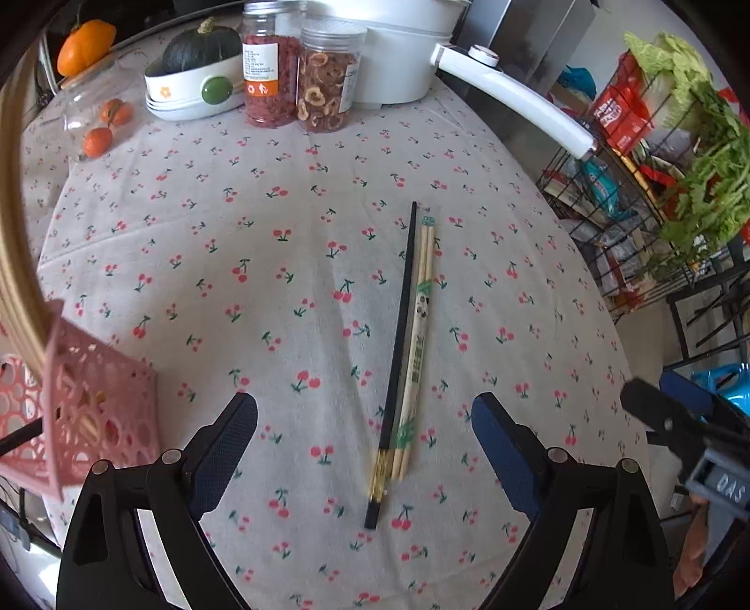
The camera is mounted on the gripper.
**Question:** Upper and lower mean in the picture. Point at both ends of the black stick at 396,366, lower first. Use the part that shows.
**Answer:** 369,529 and 415,201

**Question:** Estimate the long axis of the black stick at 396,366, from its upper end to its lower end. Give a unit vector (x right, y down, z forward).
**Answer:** [-0.15, 0.88, -0.45]

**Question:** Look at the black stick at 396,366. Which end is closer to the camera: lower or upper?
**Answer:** the lower end

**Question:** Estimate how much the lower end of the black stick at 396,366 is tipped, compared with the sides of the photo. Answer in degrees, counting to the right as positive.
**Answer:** -8

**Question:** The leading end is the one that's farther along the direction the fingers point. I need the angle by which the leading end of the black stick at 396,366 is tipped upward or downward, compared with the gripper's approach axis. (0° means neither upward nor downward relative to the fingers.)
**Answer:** upward by 50°

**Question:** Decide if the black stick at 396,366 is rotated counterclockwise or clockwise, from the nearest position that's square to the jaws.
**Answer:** clockwise

